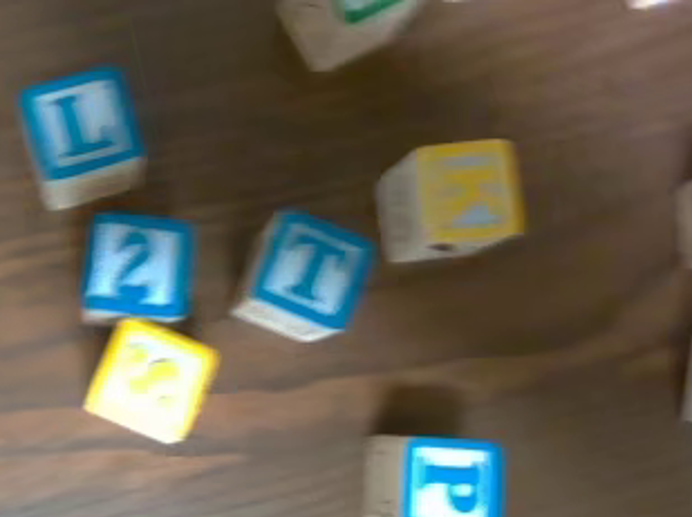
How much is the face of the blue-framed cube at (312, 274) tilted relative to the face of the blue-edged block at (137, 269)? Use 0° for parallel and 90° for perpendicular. 1°
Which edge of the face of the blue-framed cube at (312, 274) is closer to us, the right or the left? left
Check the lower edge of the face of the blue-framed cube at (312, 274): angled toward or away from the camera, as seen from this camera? toward
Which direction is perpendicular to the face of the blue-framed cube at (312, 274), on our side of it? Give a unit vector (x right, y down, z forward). (0.34, -0.22, -0.91)
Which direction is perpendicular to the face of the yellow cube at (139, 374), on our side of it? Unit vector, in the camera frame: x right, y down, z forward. (0.37, -0.19, -0.91)
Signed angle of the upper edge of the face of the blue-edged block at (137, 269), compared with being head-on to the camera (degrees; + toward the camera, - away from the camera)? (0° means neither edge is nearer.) -14
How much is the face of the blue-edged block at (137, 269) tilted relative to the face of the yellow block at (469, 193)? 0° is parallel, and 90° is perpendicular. 2°
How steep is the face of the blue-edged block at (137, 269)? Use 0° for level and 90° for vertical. 1°
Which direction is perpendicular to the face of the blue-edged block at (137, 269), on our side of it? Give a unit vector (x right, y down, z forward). (0.34, -0.24, -0.91)
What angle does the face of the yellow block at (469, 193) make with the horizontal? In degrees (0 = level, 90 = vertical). 1°
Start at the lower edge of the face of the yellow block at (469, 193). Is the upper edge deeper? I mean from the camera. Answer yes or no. yes
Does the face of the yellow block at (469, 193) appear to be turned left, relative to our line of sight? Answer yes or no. no
